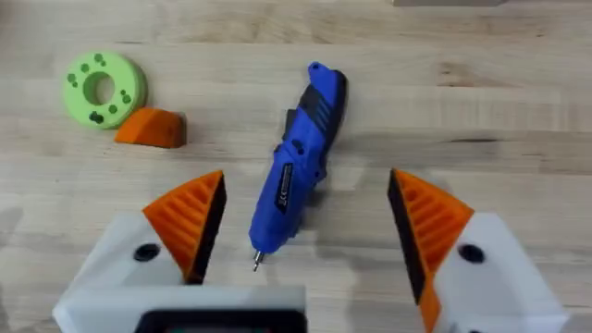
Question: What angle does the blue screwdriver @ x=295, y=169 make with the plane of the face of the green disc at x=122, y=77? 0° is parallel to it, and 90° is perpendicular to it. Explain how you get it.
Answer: Ends: upper x=336, y=69; lower x=254, y=270
Axis, lower to upper (right, down, forward): [0.37, -0.93, 0.02]
Other normal: [-0.09, 0.00, -1.00]
Result: 3°.

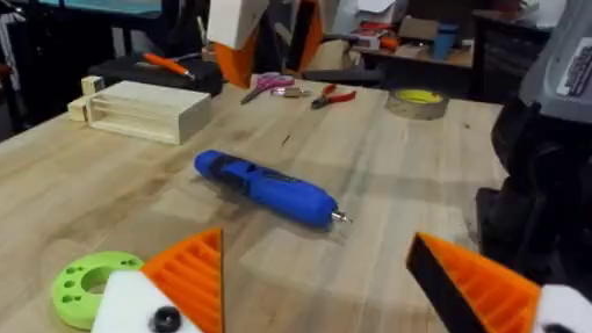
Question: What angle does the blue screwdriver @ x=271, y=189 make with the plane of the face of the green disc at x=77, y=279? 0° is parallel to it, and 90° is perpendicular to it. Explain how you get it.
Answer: Ends: right x=350, y=223; left x=196, y=156
Axis, left to right (right, down, forward): [0.81, 0.32, -0.49]
Other normal: [0.08, -0.89, -0.45]
Result: 0°.

